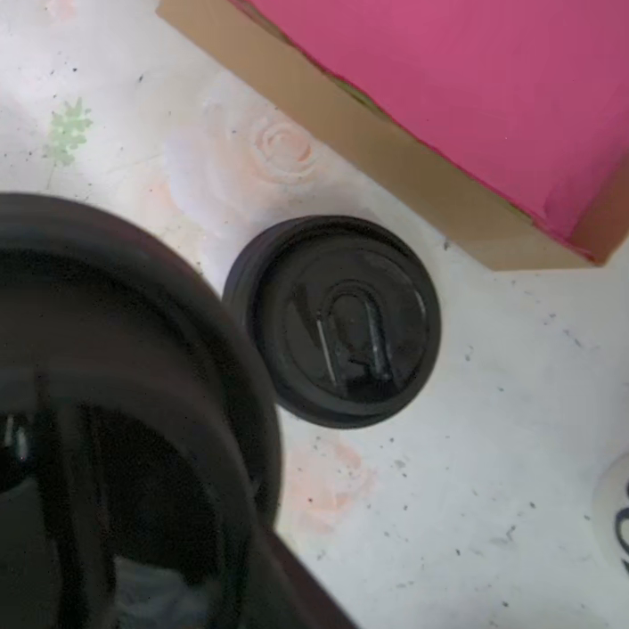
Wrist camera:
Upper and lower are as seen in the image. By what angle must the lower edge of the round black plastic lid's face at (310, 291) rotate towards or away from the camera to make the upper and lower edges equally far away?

Turn it 2° towards the camera.

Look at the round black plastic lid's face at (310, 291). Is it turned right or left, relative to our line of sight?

Right.

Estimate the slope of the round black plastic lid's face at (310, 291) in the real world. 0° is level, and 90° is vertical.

3°.

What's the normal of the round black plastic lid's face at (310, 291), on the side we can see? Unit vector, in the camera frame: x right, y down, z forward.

[0.41, 0.07, -0.91]

